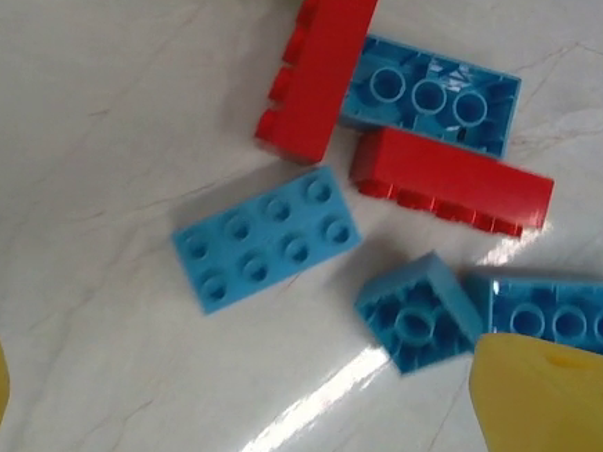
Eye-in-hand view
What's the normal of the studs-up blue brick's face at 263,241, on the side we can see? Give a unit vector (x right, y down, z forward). x=0.16, y=0.07, z=-0.98
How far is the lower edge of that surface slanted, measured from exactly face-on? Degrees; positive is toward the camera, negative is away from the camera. -6
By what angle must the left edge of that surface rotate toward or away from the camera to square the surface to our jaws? Turn it away from the camera by 2°.
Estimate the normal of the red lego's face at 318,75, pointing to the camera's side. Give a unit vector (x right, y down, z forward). x=0.16, y=0.06, z=-0.99
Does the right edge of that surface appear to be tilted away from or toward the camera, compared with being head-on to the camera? Away from the camera.
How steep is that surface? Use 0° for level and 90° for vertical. 1°.
